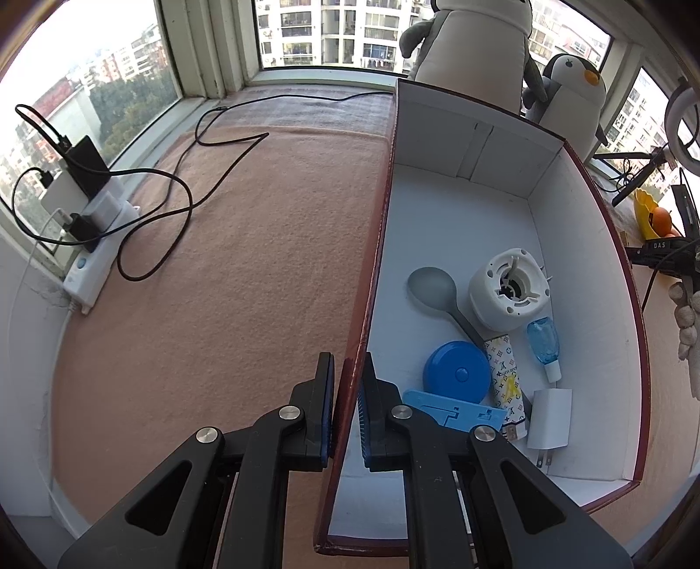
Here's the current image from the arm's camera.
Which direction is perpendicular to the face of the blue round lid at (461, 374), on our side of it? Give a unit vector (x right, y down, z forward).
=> x=0.01, y=-0.41, z=-0.91
